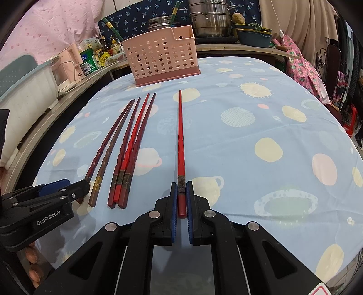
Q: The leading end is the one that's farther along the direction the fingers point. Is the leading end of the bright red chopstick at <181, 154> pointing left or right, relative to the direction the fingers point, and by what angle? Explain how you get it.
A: Ends: upper <180, 90>; lower <182, 218>
Axis, lower to upper (right, down, forward): [-0.01, -0.70, 0.71]
Fingers: [0.00, -0.22, 0.97]
Result: Left by 1 degree.
